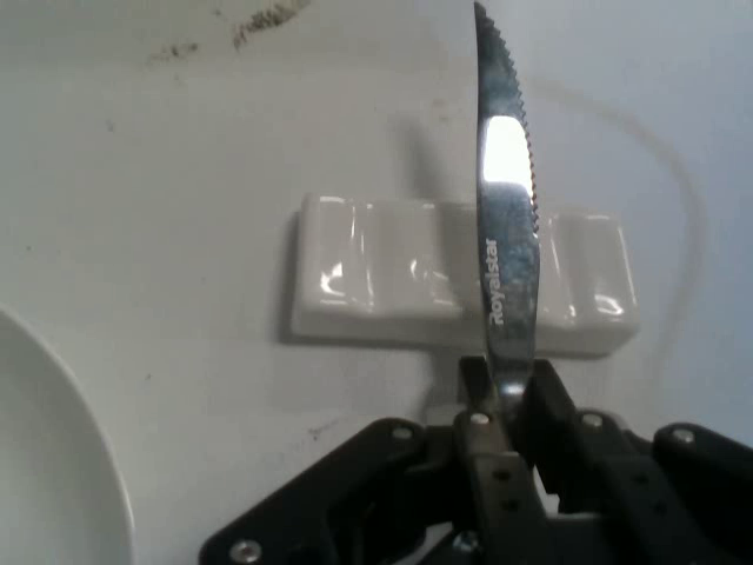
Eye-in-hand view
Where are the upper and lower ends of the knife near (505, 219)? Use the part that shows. (496, 0) and (515, 427)
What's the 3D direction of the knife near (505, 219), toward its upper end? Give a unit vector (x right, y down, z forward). x=-0.01, y=-0.98, z=0.19
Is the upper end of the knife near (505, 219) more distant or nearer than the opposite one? More distant.
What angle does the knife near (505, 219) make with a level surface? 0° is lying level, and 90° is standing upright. 10 degrees.
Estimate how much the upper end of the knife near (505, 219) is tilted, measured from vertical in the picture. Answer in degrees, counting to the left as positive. 3
